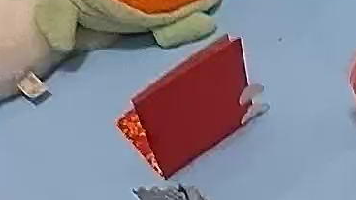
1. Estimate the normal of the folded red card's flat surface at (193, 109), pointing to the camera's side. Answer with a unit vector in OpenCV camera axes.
x=0.52, y=0.50, z=-0.70
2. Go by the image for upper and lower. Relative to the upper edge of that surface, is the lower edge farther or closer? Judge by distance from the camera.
farther
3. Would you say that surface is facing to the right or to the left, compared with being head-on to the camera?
right
